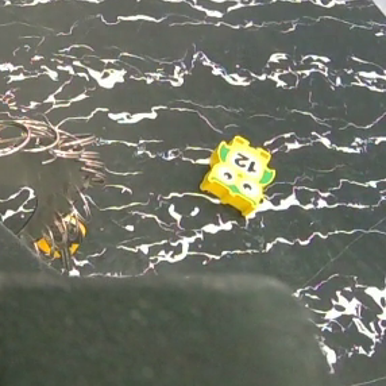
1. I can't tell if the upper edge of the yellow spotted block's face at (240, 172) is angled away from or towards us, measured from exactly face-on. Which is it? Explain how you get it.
Normal (right, down, forward): [0.43, -0.43, -0.79]
Result: Away.
